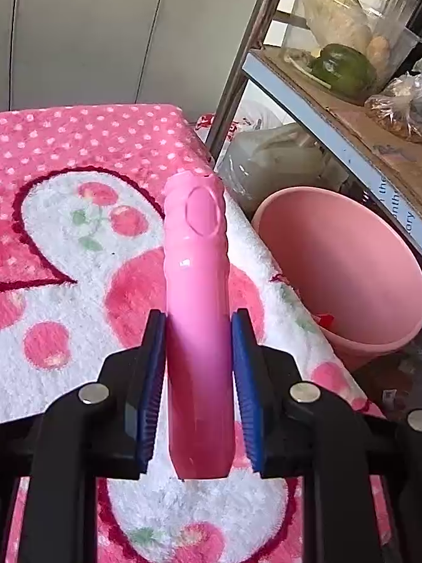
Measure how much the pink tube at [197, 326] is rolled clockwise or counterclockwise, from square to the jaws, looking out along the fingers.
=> 2° CCW
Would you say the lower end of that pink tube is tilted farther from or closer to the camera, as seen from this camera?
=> Closer
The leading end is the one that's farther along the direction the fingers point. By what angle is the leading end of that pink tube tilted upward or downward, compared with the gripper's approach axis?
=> 47° up
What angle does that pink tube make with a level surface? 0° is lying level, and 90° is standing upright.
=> 18°
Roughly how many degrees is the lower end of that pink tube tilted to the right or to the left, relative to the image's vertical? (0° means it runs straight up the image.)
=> 1° right
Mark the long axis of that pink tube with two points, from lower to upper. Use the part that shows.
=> [200, 479] and [195, 171]
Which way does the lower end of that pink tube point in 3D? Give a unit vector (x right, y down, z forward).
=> [0.03, 0.94, -0.33]
